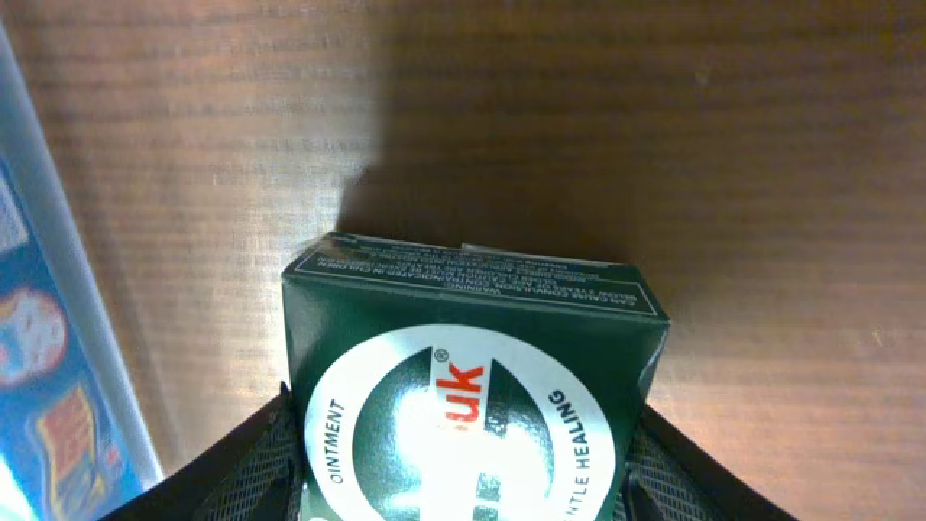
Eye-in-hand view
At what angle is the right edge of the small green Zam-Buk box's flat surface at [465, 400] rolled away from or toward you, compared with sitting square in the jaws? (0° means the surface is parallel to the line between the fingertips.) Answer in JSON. {"direction": "toward", "degrees": 6}
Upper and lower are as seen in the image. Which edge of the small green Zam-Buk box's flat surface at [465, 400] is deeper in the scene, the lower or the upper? Lower.
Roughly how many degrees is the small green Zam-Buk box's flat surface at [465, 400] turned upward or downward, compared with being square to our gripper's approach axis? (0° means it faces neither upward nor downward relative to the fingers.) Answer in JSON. {"direction": "up", "degrees": 5}
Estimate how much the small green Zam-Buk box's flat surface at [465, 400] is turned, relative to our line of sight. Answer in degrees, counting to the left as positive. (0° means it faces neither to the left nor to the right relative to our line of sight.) 8
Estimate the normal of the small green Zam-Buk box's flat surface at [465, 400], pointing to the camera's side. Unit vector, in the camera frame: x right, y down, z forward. [-0.11, 0.34, -0.93]
